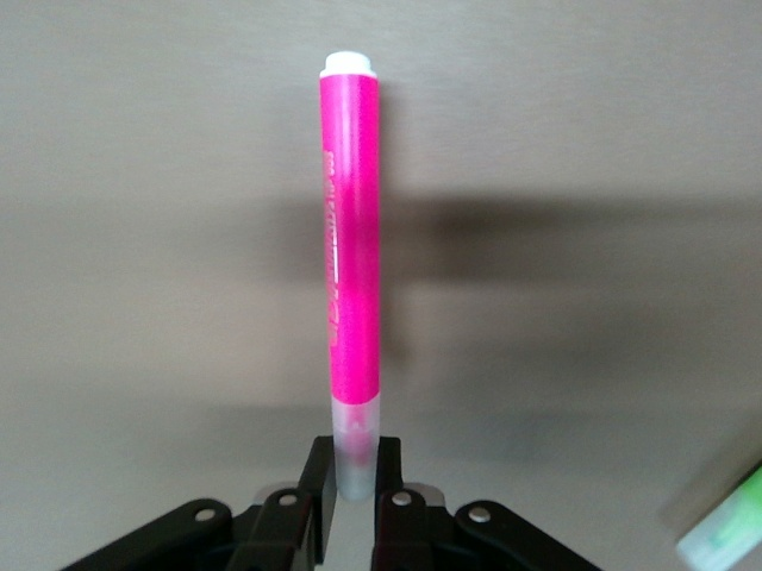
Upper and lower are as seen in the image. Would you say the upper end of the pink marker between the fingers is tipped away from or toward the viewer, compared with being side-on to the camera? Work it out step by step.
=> Ends: upper (346, 51); lower (357, 499)
Axis, lower to upper (right, down, forward): [0.00, -0.96, -0.29]
Result: Toward the viewer
